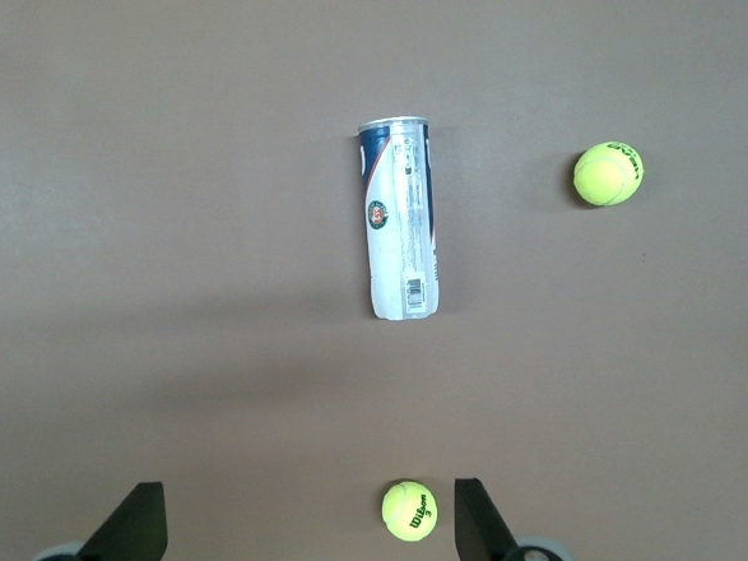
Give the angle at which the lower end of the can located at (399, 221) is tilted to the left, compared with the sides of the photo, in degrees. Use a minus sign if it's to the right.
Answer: -3
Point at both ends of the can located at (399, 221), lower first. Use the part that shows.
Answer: (404, 318) and (393, 117)
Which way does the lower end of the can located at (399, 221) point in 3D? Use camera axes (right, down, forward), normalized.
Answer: x=0.06, y=0.99, z=0.13
